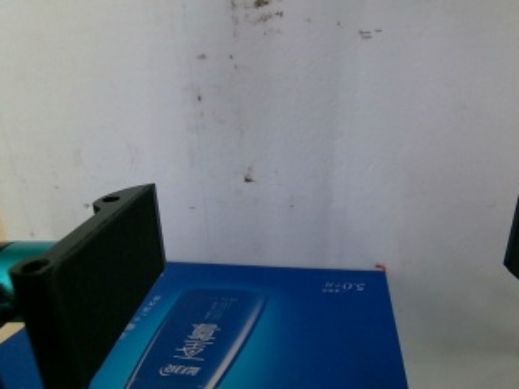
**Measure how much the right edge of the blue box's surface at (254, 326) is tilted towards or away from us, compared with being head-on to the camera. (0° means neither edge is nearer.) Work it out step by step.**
Normal (right, down, forward): x=-0.04, y=-0.96, z=-0.28
Result: Towards by 6 degrees.

